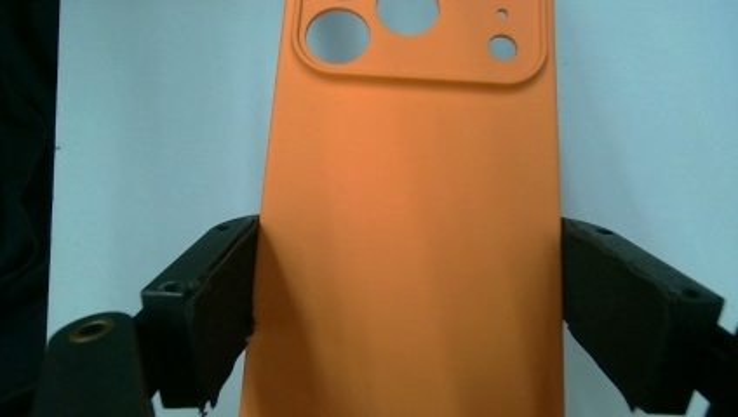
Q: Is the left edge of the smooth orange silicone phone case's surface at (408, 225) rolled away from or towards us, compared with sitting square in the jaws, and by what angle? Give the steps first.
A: Normal (right, down, forward): [-0.01, -0.16, -0.99]
Line between the fingertips: [1.00, 0.01, 0.01]
Result: 1 deg away
